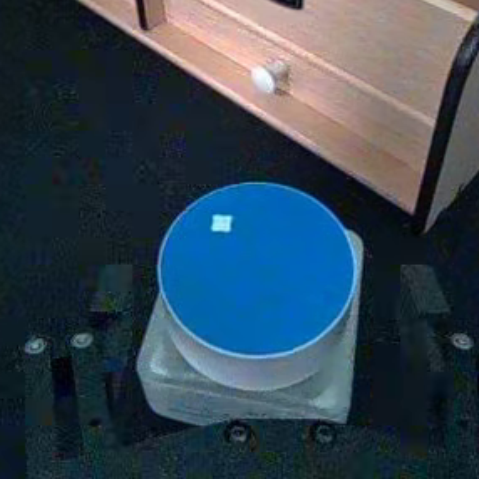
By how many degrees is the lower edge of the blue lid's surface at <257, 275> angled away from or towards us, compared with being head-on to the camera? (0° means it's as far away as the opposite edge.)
Towards by 28°
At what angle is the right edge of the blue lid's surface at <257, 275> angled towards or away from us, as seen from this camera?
Towards by 2°
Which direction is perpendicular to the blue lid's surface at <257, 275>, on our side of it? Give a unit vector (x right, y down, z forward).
x=-0.05, y=-0.51, z=-0.86
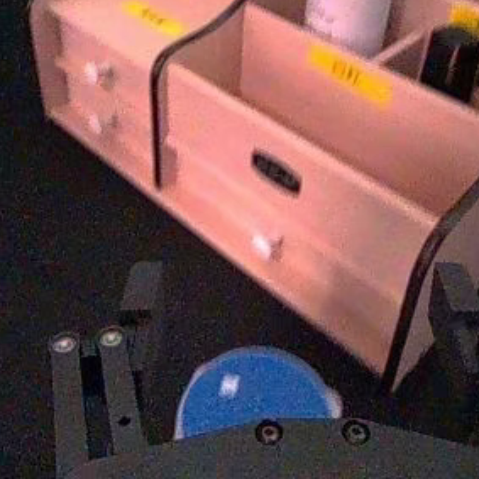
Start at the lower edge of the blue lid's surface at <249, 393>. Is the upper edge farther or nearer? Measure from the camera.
Farther
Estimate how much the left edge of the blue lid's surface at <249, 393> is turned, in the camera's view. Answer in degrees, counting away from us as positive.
-3
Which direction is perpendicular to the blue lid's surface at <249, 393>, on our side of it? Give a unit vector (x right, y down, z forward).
x=0.03, y=-0.57, z=-0.82
